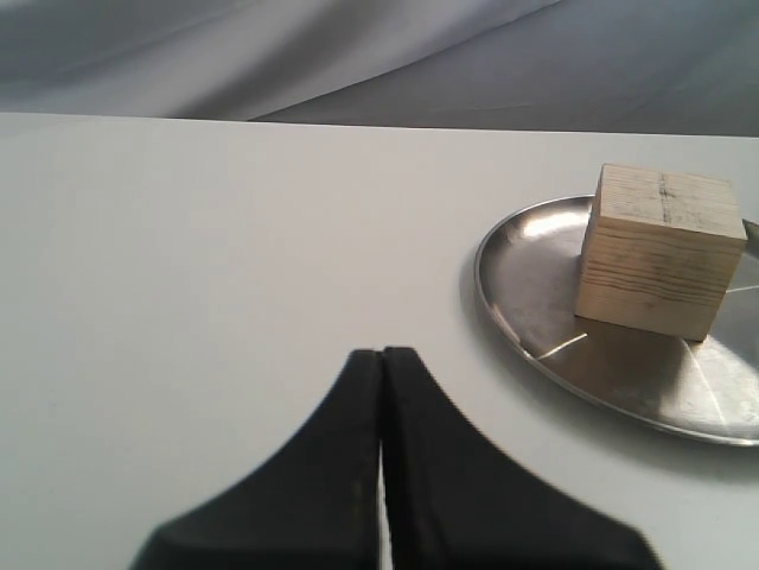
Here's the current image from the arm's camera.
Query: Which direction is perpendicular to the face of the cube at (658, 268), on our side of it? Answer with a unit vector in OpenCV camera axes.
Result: x=-0.33, y=0.55, z=-0.77
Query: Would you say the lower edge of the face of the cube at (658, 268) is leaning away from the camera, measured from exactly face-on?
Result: Yes.
